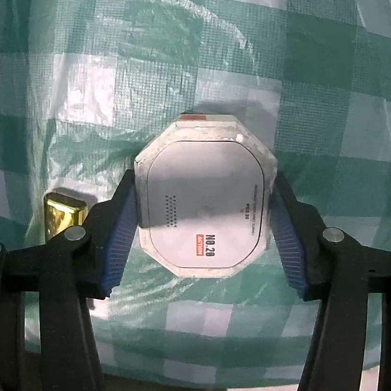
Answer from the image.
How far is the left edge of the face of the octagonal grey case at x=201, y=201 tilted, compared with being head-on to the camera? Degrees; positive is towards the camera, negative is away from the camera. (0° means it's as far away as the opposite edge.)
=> -2
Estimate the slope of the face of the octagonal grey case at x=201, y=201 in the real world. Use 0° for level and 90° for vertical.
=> 5 deg.
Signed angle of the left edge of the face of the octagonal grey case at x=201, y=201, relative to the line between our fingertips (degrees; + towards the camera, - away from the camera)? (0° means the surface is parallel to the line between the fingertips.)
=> -1
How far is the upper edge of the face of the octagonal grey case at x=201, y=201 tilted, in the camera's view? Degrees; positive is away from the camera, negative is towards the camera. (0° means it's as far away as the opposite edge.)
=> -22
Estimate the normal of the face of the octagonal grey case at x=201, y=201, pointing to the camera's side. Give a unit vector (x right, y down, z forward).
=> (-0.05, 0.35, -0.94)
